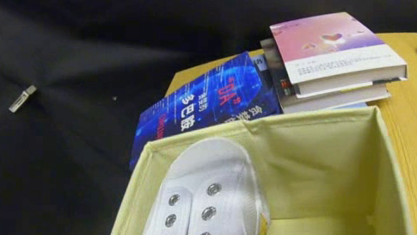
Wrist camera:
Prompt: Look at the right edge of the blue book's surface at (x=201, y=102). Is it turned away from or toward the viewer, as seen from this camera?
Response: toward the viewer

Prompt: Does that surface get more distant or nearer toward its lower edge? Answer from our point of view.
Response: nearer

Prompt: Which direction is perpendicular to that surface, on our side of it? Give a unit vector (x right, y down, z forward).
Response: [-0.61, -0.59, -0.53]

